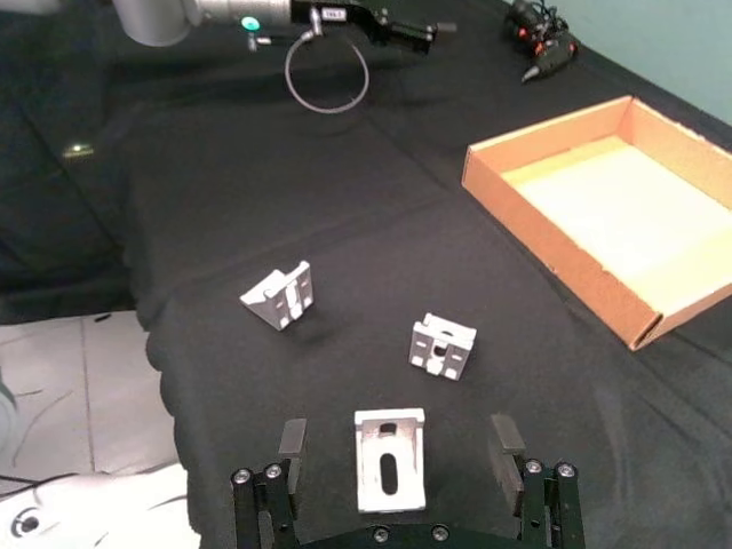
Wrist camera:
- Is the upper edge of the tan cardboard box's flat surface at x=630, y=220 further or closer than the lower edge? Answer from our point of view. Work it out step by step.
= Normal (right, down, forward): [0.02, -0.64, -0.77]
Result: further
